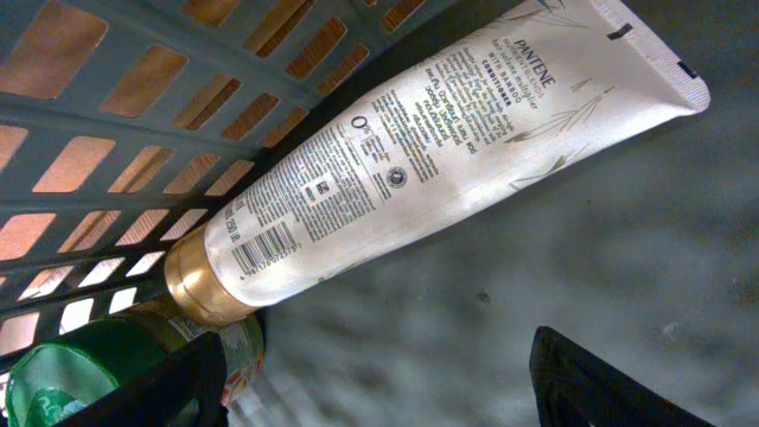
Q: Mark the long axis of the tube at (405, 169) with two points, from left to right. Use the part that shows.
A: (173, 295) and (676, 21)
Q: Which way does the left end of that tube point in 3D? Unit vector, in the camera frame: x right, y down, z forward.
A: x=-0.86, y=0.45, z=0.26
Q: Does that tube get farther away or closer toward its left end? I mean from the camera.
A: farther away
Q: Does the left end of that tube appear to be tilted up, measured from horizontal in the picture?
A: no
